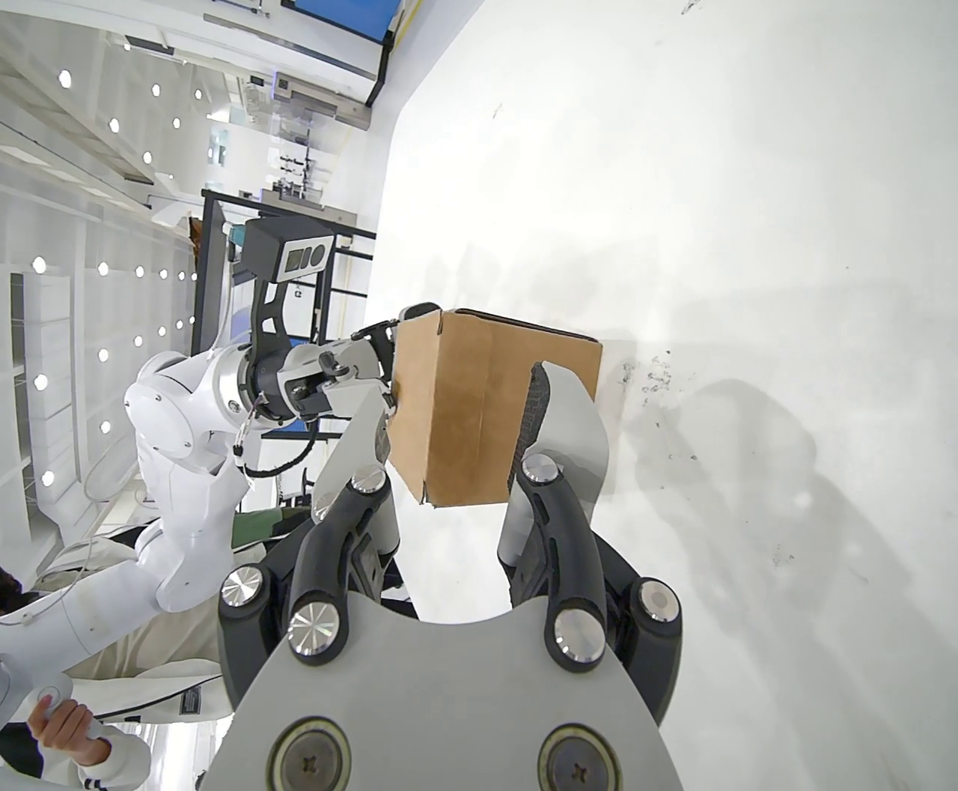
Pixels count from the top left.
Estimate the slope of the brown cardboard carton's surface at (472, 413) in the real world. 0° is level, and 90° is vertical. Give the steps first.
Normal (right, down, forward): (0.29, 0.19, -0.94)
Up: (-0.87, -0.07, -0.48)
Result: 80°.
